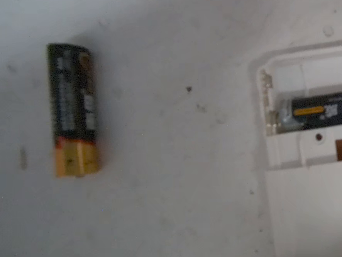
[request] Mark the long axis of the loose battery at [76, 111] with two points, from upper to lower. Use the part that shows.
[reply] [75, 44] and [77, 177]
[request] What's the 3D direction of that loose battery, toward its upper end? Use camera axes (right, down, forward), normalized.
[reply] x=-0.02, y=-1.00, z=0.01
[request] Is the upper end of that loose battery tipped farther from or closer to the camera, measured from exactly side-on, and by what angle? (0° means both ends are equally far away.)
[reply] Farther by 3°.
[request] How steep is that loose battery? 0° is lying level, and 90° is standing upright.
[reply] 3°.
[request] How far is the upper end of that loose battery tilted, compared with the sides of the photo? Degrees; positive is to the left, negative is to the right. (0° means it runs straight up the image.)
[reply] 1
